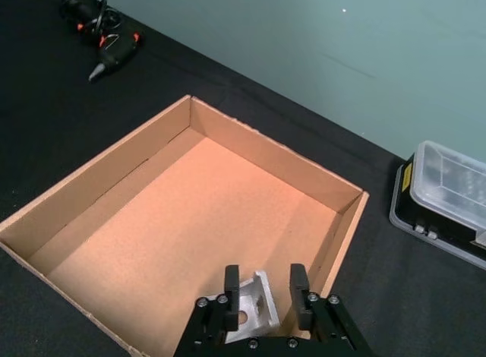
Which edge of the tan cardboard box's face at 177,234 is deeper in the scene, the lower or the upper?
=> the upper edge
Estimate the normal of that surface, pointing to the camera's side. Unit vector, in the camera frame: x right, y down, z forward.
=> x=0.19, y=-0.62, z=-0.76
